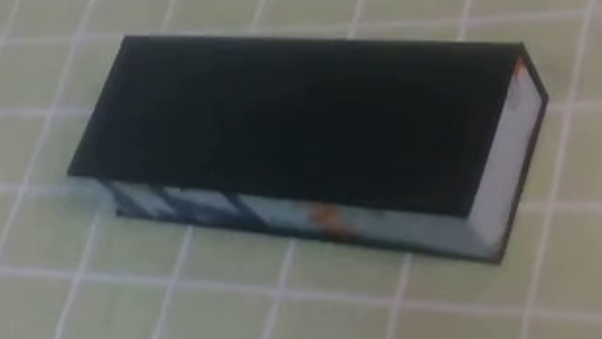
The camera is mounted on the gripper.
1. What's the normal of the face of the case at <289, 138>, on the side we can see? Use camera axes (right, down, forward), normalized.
x=-0.43, y=-0.45, z=-0.78
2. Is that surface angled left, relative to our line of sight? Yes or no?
yes
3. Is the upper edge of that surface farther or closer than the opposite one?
farther
